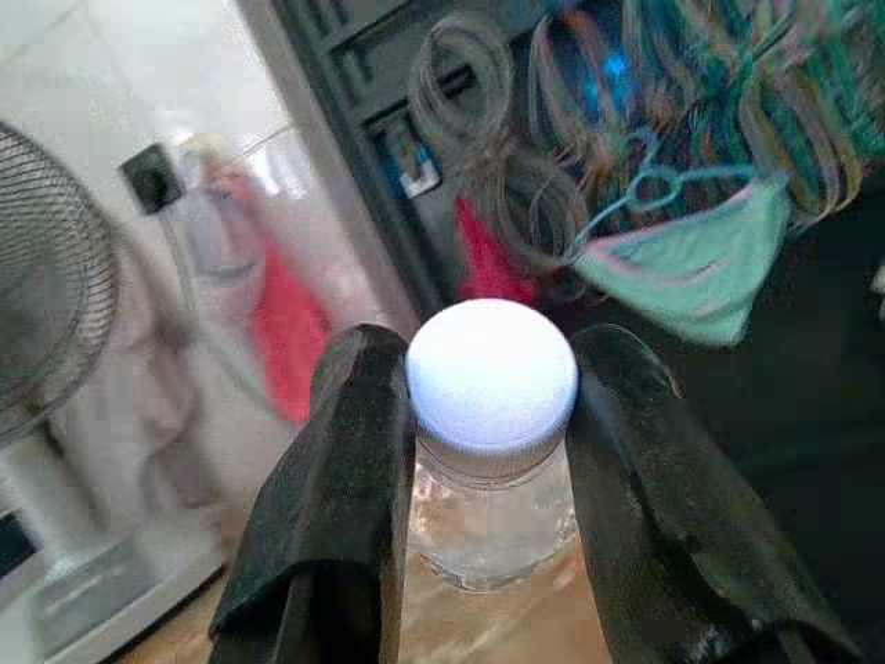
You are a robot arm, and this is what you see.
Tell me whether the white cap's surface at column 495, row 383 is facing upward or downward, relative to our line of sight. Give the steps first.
Normal (right, down, forward): [-0.07, -0.48, -0.87]
Result: Up.

